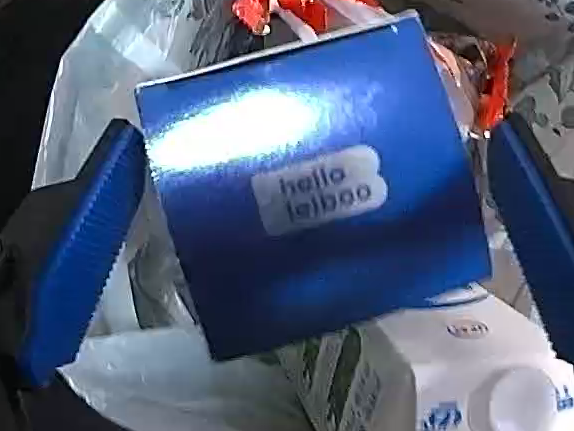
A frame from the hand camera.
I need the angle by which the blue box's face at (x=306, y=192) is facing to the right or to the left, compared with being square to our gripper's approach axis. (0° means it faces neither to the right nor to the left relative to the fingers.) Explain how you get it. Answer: Normal (right, down, forward): [0.08, 0.12, -0.99]
Fingers: [0.03, -0.61, 0.79]
Result: right by 7 degrees
